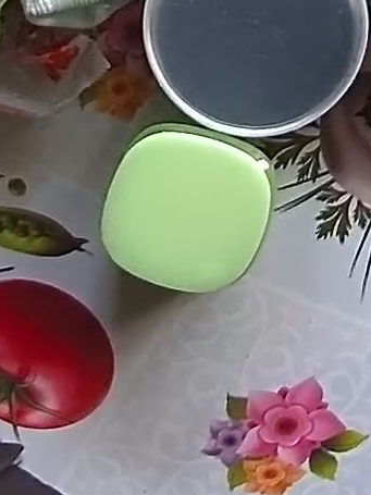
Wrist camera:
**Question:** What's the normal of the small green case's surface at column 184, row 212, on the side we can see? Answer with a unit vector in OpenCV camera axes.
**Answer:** (-0.05, 0.13, -0.99)

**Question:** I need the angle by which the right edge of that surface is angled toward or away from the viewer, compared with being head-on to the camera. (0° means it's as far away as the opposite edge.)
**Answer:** 3 degrees toward.

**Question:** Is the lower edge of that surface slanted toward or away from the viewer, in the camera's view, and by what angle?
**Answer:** 4 degrees away.

